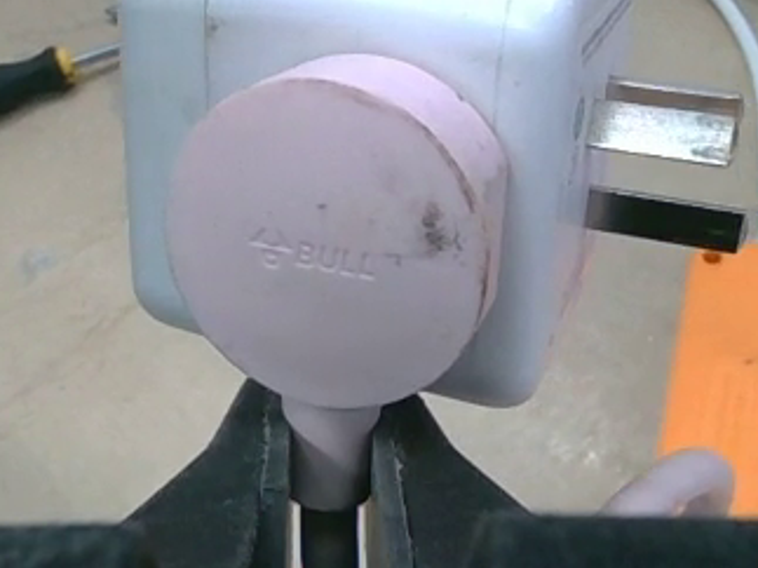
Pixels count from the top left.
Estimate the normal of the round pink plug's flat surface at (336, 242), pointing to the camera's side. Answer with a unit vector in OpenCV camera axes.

[-0.25, 0.37, -0.90]

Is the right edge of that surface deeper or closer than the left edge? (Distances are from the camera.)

closer

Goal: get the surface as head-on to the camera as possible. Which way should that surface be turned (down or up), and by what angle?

turn it up by 20 degrees

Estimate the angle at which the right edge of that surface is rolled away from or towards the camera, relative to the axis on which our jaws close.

towards by 16 degrees

